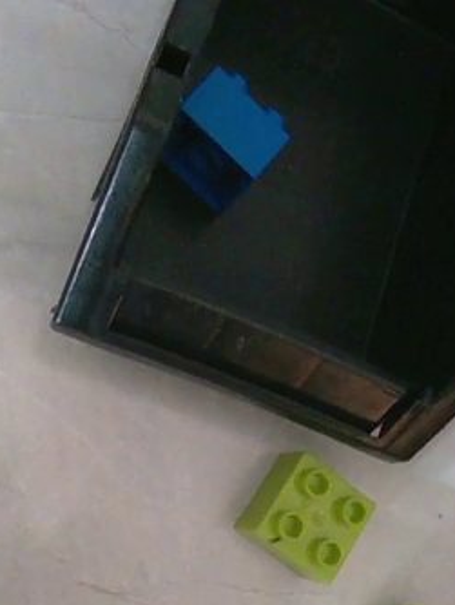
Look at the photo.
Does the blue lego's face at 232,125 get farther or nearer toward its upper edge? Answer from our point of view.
Farther
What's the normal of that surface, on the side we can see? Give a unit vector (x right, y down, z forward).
x=0.36, y=-0.21, z=-0.91
